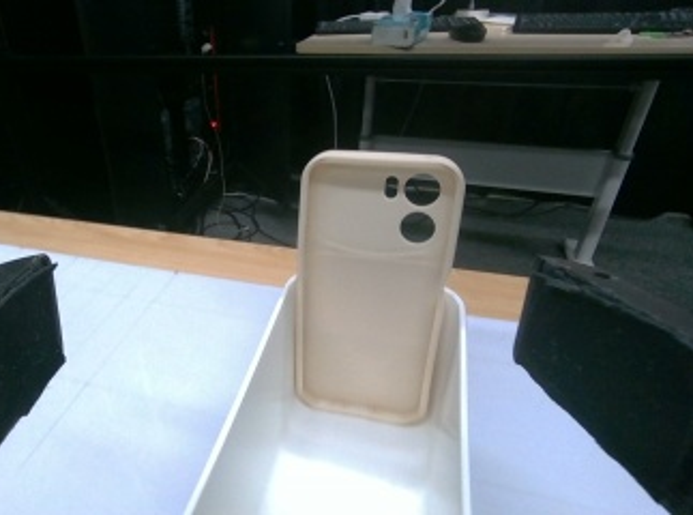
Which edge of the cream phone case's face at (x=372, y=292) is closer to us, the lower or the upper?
the upper edge
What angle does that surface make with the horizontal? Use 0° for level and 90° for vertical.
84°
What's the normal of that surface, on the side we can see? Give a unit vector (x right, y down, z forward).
x=-0.12, y=0.41, z=-0.91
